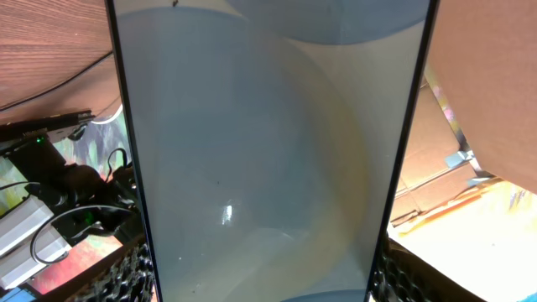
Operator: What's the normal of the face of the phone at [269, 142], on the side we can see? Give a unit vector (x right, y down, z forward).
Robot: [0.04, 0.35, -0.94]
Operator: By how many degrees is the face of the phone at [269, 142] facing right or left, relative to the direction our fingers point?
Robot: right by 3 deg
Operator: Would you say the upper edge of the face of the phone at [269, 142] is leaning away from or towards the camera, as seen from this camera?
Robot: towards
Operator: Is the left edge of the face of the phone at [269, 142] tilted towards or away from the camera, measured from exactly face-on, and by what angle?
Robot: towards by 3 deg
